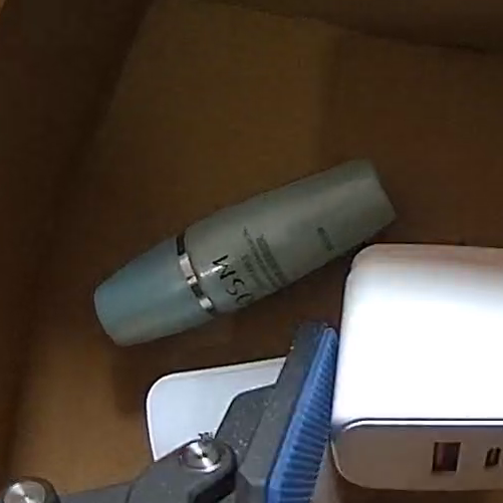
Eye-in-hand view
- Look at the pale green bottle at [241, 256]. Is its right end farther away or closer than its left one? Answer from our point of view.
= Closer
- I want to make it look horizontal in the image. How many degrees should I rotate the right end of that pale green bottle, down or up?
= Turn it down by 25°
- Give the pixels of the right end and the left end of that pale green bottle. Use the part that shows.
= [385, 188] and [99, 324]
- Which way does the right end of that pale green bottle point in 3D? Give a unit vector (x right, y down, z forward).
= x=0.89, y=-0.42, z=-0.15
